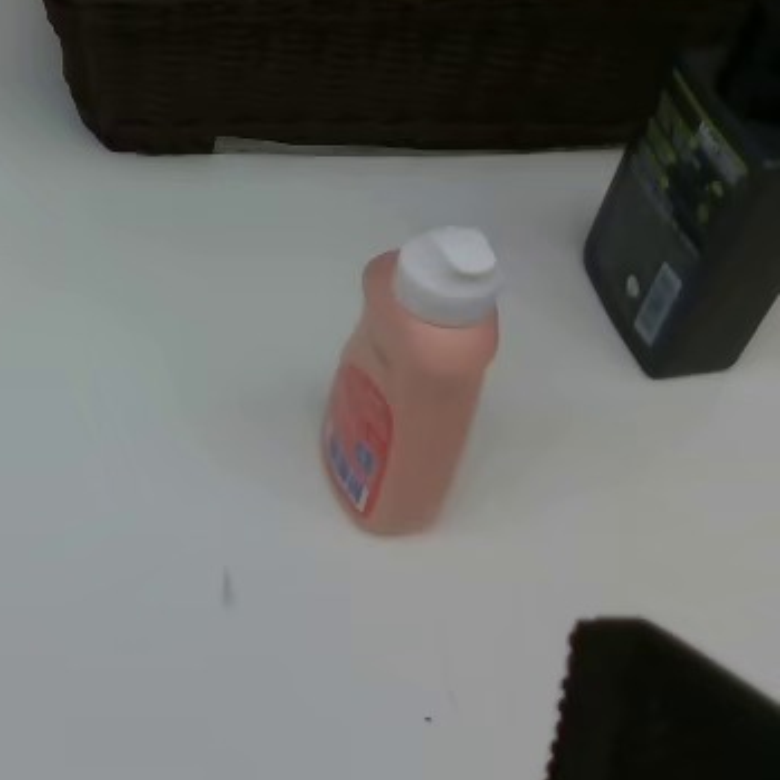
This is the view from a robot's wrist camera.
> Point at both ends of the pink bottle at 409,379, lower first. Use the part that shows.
375,533 and 444,224
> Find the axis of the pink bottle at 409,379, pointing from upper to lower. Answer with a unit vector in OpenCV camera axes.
x=-0.15, y=0.72, z=0.68
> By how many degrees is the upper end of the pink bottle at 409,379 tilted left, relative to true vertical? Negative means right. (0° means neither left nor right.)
4
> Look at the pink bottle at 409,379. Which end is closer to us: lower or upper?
The upper end.
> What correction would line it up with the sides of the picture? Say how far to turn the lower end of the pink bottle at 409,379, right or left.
Turn it right by 13°.
